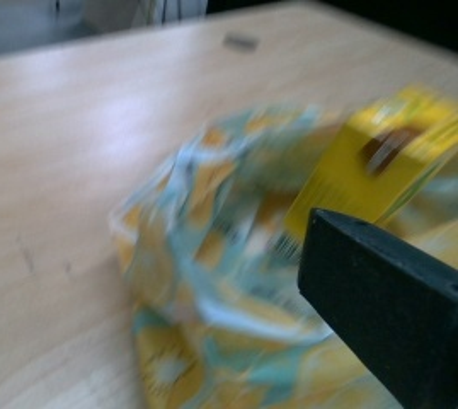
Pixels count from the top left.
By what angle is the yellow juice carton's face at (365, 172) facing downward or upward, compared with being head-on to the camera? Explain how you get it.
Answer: Normal (right, down, forward): (-0.65, 0.34, -0.68)
Result: Down by 19 degrees
